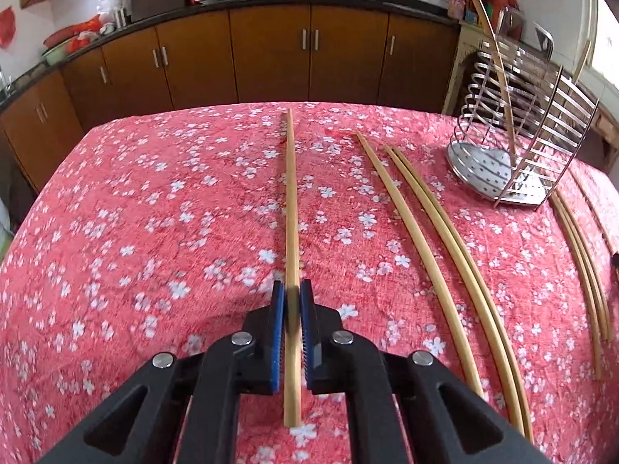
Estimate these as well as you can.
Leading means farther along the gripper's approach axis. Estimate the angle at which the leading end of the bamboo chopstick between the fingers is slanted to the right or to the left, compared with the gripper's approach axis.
1° left
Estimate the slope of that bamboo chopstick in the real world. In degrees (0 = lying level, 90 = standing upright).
1°
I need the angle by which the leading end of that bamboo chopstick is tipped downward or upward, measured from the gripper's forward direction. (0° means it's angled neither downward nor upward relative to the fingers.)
35° up
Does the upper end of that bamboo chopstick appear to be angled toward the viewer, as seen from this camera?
no
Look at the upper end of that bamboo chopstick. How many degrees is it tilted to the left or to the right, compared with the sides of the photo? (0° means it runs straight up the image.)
1° left
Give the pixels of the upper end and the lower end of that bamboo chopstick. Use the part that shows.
(290, 109) and (294, 427)
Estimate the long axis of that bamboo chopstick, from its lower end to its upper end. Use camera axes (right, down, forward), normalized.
x=-0.05, y=-0.79, z=0.61
